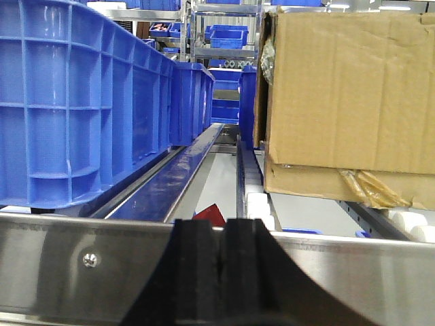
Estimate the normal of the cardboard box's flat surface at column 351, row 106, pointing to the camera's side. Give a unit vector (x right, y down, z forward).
[-0.17, 0.16, -0.97]
